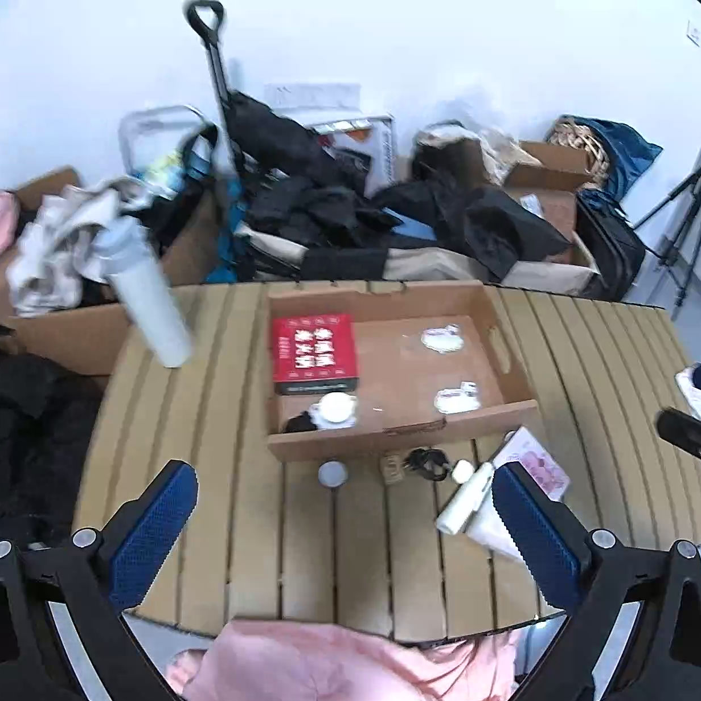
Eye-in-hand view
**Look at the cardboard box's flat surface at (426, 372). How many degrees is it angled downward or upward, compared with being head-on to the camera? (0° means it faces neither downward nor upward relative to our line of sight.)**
34 degrees upward.

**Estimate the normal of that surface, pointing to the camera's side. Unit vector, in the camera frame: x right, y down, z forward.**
(0.02, -0.59, -0.80)

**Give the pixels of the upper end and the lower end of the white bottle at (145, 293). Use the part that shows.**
(111, 222) and (184, 363)

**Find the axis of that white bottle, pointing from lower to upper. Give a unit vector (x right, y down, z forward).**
(0.02, -0.60, -0.80)

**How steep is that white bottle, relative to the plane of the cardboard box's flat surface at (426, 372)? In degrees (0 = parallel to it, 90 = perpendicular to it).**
90 degrees.

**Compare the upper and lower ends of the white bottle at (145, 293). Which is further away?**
The lower end.

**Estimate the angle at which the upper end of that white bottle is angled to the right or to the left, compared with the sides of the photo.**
27 degrees to the left.

